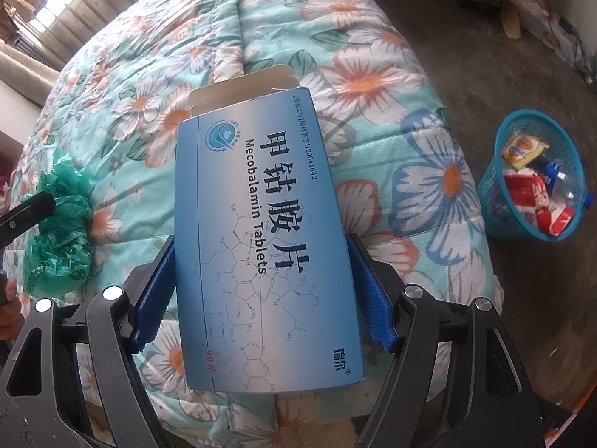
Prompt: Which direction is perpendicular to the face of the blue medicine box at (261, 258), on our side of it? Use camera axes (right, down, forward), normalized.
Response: (-0.13, -0.23, -0.96)

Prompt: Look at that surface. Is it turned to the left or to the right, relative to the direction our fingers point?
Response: Left

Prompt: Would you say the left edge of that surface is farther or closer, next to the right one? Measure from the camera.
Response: Farther

